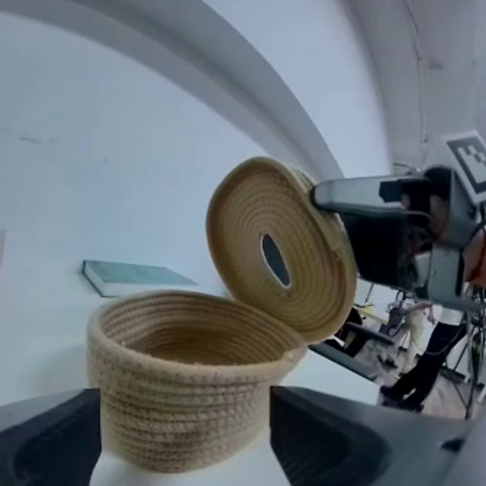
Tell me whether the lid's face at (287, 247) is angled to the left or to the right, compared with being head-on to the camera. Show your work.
Normal (right, down, forward): (-0.62, 0.27, -0.73)
Result: to the left
